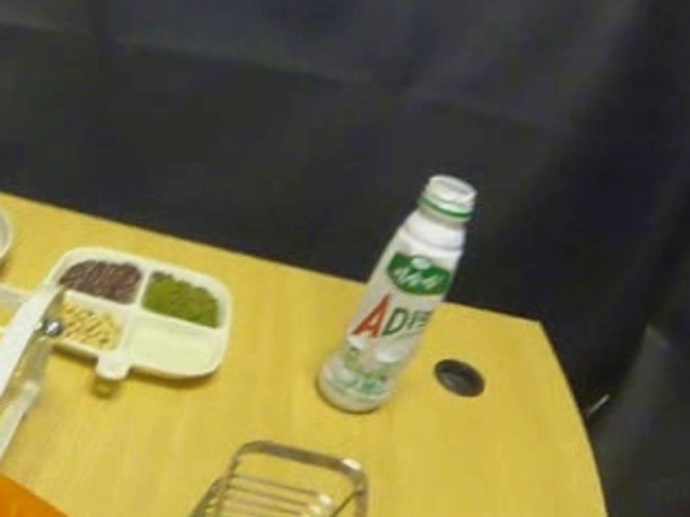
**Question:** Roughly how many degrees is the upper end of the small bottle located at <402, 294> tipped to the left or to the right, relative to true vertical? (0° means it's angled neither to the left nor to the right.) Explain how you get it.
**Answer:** Ends: upper <452, 178>; lower <340, 407>
Axis, lower to upper (right, down, forward): [0.35, -0.88, -0.31]
Up: [0.32, -0.87, -0.39]
Result: 1 degree to the right

